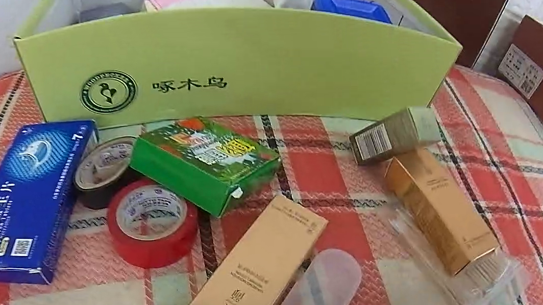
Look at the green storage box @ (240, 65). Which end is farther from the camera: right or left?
The right end.
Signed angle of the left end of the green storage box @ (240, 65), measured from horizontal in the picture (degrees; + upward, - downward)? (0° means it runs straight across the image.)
-2
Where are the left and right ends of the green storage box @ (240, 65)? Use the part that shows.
(23, 102) and (458, 88)
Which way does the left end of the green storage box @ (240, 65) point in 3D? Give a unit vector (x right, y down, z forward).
[-0.97, 0.05, -0.23]
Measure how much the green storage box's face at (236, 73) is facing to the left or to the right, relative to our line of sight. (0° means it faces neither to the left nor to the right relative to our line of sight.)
10 degrees to the right.
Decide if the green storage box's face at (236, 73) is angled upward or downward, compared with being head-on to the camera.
Downward.
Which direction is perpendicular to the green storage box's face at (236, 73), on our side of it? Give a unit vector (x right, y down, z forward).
[0.19, 0.73, -0.66]
